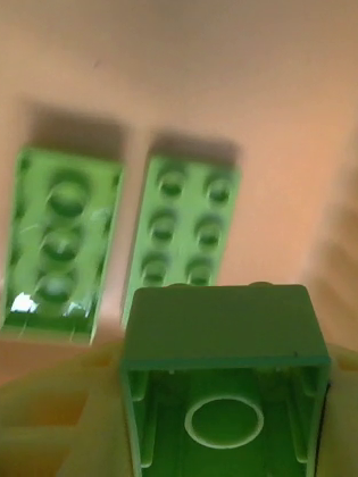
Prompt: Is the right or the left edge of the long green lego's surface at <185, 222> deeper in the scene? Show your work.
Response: Normal (right, down, forward): [0.14, 0.39, -0.91]
Result: right

